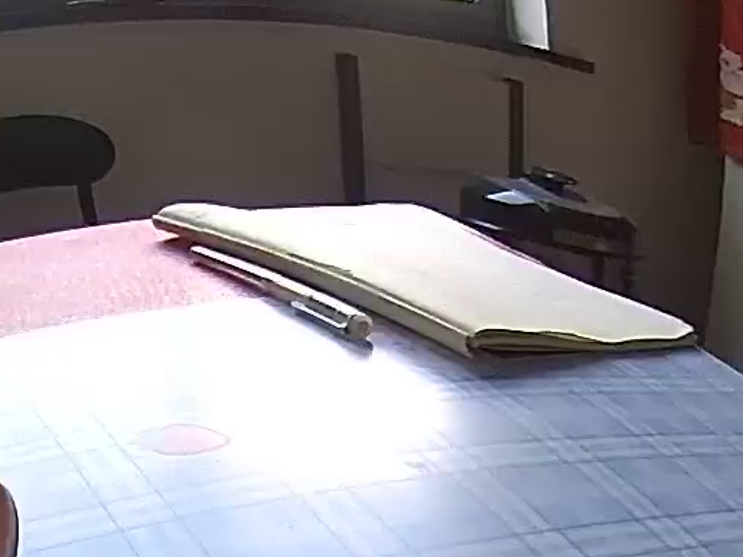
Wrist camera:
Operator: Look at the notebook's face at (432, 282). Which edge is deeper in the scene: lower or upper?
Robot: Upper.
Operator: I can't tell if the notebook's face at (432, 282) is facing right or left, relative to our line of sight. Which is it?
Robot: Right.
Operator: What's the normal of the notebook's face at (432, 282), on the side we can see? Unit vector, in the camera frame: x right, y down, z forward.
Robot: x=0.10, y=-0.97, z=-0.22
